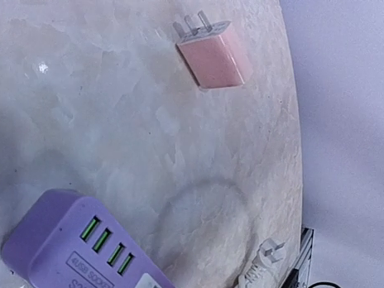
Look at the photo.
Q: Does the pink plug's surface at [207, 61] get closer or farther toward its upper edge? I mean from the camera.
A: Closer
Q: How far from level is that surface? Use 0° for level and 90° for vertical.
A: 85°
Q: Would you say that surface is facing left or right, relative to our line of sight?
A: Left
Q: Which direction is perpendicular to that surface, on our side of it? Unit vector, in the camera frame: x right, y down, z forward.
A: [-0.53, 0.64, -0.55]
